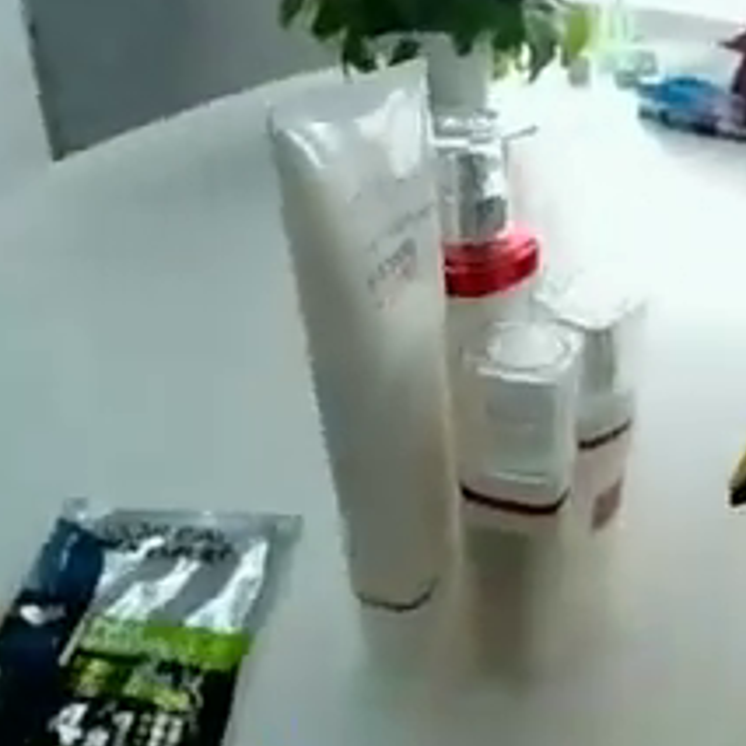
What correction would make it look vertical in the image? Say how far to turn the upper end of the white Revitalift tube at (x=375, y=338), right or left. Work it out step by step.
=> Ends: upper (x=342, y=72); lower (x=413, y=607)
Result: turn it right by 7°
